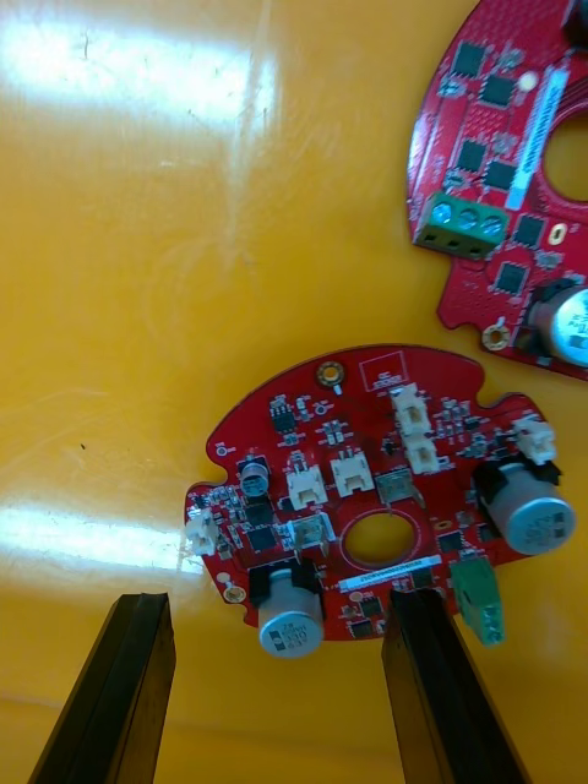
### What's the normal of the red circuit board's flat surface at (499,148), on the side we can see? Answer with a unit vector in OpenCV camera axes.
x=-0.13, y=0.24, z=-0.96

